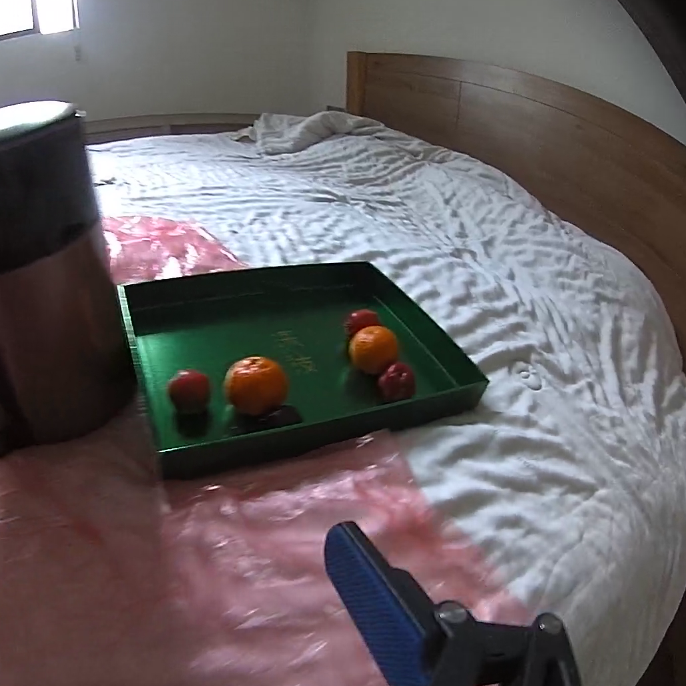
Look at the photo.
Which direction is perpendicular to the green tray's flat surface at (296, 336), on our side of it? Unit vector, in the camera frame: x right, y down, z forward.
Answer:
[0.23, -0.80, -0.55]
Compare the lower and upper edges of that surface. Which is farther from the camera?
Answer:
upper
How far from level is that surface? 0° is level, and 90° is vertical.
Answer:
7 degrees
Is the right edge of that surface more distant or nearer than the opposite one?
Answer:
more distant
